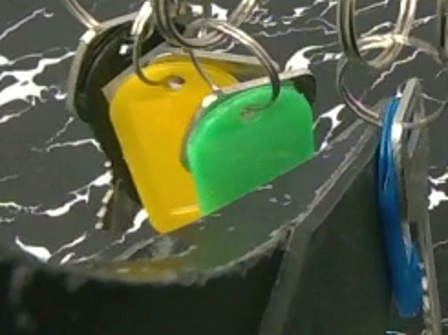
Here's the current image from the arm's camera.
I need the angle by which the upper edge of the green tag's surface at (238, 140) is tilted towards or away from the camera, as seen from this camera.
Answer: Towards by 33 degrees
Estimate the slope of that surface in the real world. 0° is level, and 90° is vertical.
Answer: 77 degrees
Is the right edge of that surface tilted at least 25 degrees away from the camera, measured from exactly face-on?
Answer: No
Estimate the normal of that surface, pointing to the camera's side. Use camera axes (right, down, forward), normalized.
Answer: (0.18, 0.56, -0.81)
